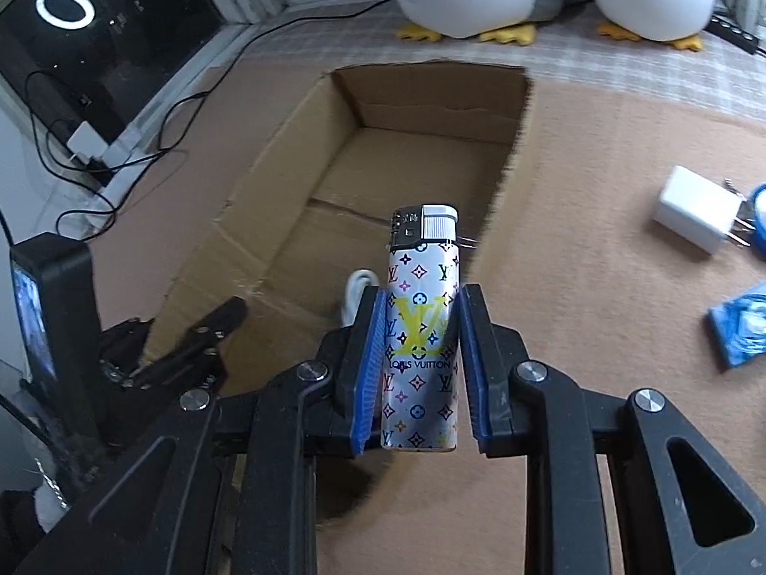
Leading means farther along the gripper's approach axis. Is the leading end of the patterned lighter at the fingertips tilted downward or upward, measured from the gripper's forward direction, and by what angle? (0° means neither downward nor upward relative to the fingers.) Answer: Up by 52 degrees.
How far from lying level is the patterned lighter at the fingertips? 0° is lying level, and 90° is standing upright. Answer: 13 degrees.
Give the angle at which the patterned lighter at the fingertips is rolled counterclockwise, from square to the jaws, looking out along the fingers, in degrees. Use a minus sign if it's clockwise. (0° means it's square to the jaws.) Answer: -2
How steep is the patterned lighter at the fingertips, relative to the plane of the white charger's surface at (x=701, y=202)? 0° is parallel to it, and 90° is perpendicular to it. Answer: 12 degrees.
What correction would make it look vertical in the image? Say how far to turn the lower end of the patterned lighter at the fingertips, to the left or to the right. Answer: Turn it right by 2 degrees.
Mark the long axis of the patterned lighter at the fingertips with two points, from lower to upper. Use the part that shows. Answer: (x=417, y=450) and (x=424, y=205)
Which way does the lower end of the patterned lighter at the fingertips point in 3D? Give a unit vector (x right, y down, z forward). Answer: x=-0.05, y=0.98, z=-0.17
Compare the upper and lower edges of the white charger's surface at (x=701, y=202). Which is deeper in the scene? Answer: Upper.
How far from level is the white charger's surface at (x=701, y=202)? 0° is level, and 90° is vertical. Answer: 2 degrees.
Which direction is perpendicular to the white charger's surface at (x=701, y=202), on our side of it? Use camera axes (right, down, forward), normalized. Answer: x=-0.39, y=-0.38, z=-0.84
